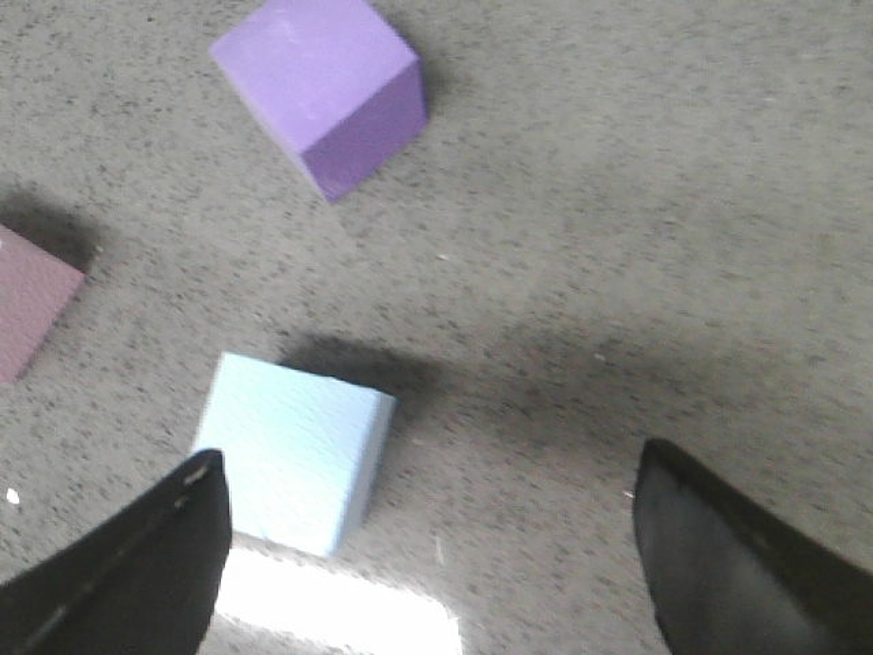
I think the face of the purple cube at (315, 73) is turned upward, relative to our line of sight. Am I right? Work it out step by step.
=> Normal (right, down, forward): x=-0.04, y=-0.14, z=-0.99
Result: yes
